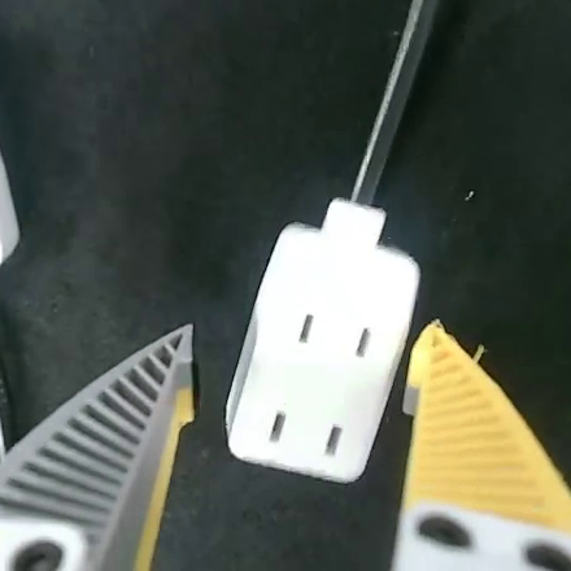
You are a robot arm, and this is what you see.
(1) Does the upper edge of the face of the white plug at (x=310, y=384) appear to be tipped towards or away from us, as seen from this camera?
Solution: towards us
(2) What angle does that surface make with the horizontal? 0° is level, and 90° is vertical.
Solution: 2 deg
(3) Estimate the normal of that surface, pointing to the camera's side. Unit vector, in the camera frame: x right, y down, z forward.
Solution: x=0.05, y=0.22, z=-0.97
